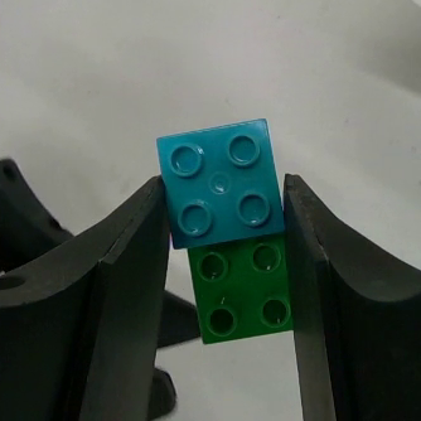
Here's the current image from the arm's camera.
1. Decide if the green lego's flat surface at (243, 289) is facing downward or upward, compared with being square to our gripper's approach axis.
Up
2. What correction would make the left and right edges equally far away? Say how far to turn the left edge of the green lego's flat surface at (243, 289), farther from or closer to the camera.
Turn it closer to the camera by 7°
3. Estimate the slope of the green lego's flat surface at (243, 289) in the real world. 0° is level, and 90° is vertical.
30°
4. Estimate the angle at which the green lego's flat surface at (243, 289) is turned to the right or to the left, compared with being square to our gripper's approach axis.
Left by 7°
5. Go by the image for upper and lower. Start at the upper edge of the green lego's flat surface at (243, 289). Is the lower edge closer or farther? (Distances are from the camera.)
Farther
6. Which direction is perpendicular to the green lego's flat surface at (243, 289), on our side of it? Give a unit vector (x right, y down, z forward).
x=-0.17, y=0.29, z=-0.94
